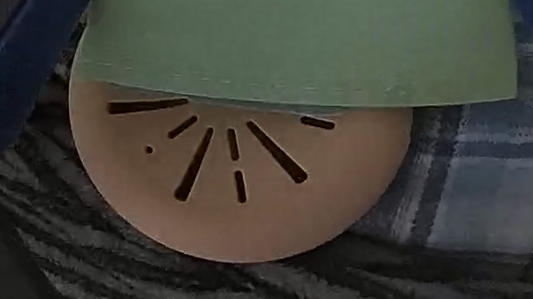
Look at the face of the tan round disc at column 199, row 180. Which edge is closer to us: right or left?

Right

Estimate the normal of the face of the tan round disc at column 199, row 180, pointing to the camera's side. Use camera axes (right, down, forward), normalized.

(-0.23, -0.02, -0.97)

